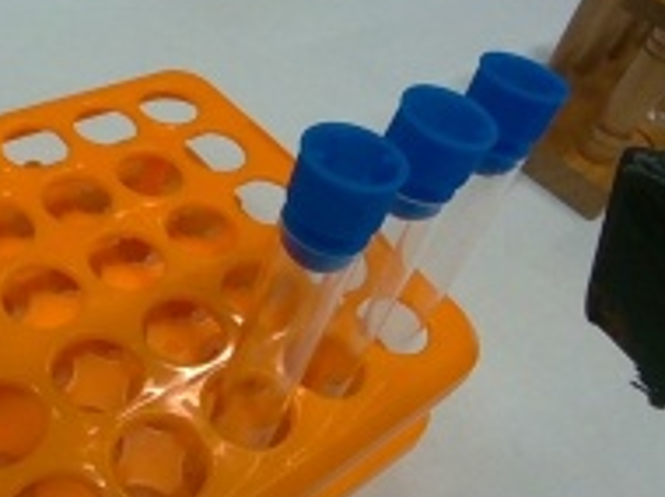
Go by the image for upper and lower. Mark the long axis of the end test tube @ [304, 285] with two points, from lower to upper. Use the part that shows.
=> [233, 441] and [371, 133]
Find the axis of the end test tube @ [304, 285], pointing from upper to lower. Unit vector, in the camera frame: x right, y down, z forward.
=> x=-0.30, y=0.63, z=0.72
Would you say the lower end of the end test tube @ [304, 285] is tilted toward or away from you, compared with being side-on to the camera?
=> Away from me
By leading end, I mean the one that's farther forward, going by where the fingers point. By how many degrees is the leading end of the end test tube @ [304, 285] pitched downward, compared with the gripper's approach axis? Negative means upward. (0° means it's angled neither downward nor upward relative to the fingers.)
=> 64
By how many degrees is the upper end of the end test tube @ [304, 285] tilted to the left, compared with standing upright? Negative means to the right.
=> 0
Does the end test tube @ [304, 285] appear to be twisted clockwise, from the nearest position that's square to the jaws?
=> Yes
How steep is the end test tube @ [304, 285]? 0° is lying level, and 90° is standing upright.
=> 87°
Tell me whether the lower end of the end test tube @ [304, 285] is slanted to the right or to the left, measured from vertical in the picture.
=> To the left
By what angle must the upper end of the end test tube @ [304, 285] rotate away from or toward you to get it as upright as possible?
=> Turn it away from me by 3°
